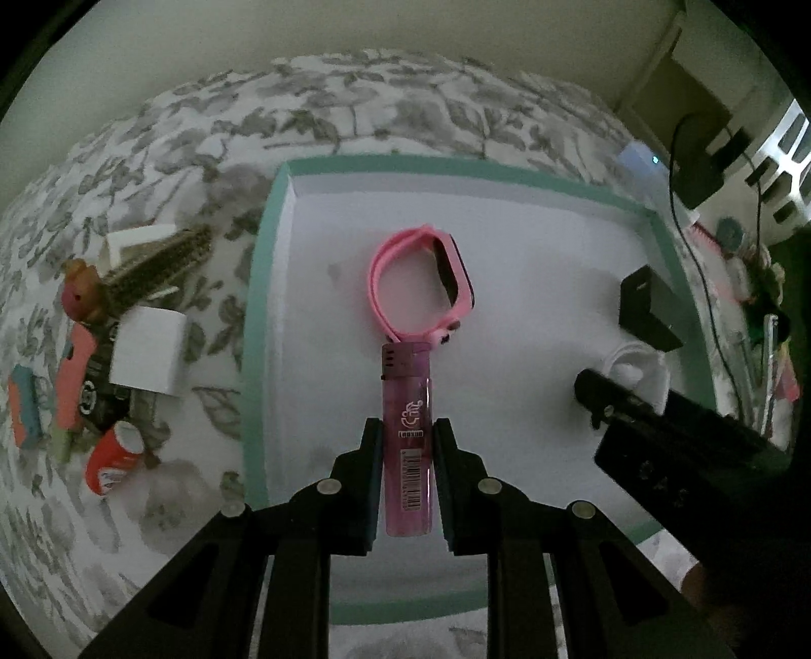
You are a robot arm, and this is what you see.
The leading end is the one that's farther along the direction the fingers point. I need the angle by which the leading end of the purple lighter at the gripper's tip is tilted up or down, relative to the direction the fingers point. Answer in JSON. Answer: {"direction": "up", "degrees": 69}
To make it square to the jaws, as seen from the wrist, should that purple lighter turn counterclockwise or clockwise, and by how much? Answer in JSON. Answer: {"turn": "clockwise", "degrees": 1}
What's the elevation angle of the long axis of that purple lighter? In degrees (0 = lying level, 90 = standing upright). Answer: 10 deg
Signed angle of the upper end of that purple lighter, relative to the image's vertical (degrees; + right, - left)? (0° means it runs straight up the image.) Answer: -1
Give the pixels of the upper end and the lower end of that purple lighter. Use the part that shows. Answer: (405,342) and (408,536)
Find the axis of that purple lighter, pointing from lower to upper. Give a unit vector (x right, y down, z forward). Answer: x=-0.01, y=-0.99, z=0.15
